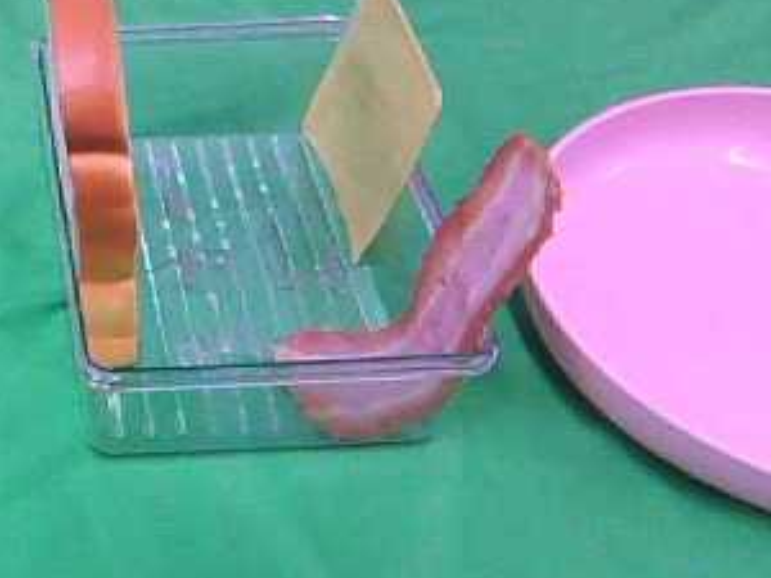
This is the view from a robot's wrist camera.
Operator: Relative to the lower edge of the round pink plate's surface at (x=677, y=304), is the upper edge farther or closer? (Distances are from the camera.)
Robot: Farther.
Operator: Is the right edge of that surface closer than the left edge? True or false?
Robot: False.
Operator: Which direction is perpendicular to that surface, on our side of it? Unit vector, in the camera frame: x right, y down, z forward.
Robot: x=0.24, y=-0.69, z=-0.68
